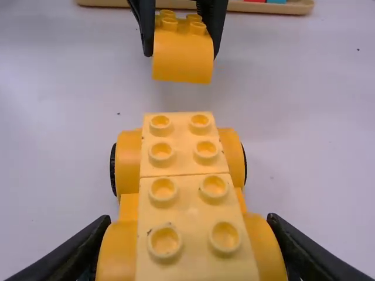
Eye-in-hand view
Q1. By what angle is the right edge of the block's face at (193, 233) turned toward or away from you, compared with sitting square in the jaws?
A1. away by 4 deg

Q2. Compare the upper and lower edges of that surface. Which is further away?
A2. upper

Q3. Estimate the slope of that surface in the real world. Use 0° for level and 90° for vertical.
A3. 2 deg

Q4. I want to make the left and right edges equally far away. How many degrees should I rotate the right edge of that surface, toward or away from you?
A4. turn it toward me by 5 deg

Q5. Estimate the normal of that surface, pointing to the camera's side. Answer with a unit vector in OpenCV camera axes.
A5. (0.06, -0.73, -0.68)

